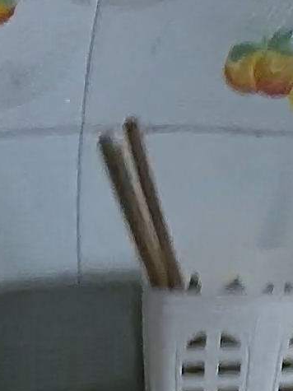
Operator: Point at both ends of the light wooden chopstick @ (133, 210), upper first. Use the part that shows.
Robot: (105, 133) and (163, 287)
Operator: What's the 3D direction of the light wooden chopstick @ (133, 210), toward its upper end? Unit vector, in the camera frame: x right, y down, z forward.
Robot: [-0.30, -0.79, -0.53]
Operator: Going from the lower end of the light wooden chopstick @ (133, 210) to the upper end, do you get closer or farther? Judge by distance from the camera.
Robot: Closer
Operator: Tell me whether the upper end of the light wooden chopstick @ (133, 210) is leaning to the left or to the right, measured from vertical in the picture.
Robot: To the left
